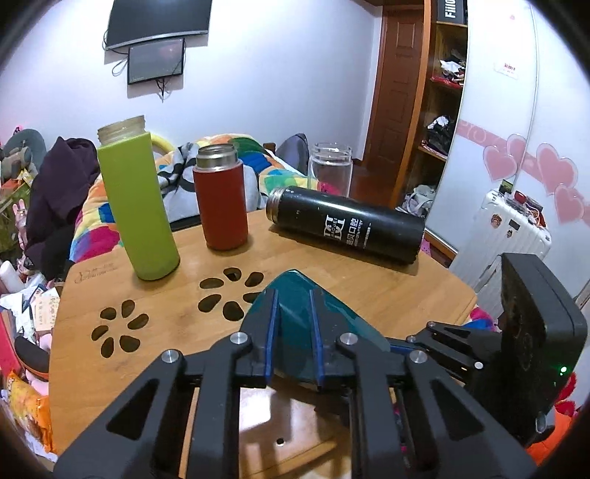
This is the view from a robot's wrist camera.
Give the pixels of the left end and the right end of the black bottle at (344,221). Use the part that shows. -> (267,202) and (421,243)
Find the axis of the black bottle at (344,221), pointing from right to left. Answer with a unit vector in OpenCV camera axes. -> (-0.91, -0.27, 0.31)
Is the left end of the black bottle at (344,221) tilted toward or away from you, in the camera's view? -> away from me
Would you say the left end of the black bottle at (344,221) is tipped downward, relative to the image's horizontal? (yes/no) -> no
